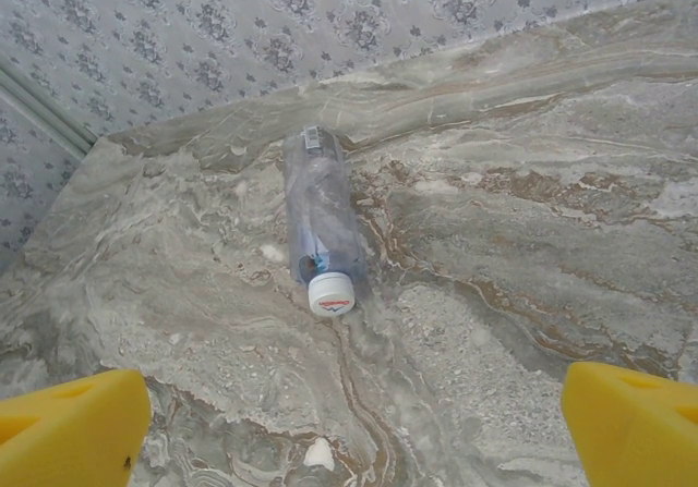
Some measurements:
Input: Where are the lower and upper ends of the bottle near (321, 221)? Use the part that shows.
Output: (334, 315) and (307, 126)
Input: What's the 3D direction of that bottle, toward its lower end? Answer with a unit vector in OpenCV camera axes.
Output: x=0.15, y=0.84, z=-0.52
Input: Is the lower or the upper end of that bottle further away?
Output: upper
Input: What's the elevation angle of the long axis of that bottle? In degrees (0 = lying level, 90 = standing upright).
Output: 7°
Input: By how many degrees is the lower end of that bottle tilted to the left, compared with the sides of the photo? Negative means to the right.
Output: -8
